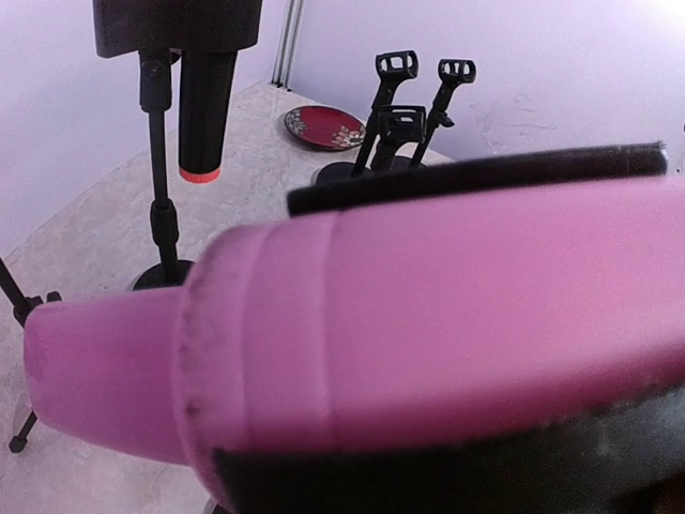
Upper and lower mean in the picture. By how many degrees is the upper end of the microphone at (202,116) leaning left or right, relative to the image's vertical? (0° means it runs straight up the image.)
4 degrees right.

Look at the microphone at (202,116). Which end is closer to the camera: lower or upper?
Upper.

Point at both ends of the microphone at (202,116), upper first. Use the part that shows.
(208,49) and (199,183)

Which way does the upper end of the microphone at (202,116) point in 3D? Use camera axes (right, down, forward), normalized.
x=0.26, y=-0.67, z=-0.70

